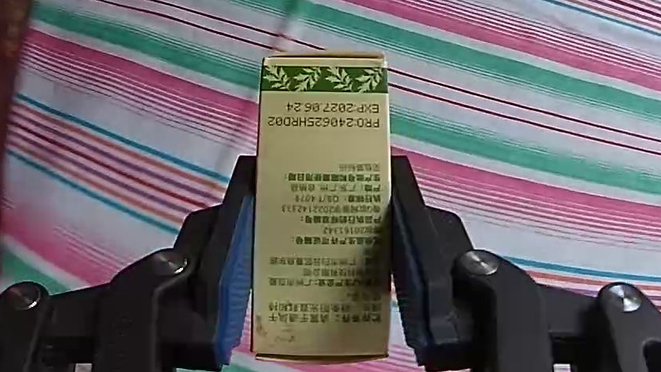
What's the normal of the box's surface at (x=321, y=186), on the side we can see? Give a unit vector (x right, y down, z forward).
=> [0.01, -0.13, -0.99]
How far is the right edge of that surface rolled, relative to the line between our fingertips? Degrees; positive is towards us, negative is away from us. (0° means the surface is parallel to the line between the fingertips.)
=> 1
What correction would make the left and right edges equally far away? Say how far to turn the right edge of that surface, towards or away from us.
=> turn it away from us by 1°
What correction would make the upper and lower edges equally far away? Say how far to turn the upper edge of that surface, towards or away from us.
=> turn it towards us by 8°
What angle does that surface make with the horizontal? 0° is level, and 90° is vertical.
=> 6°
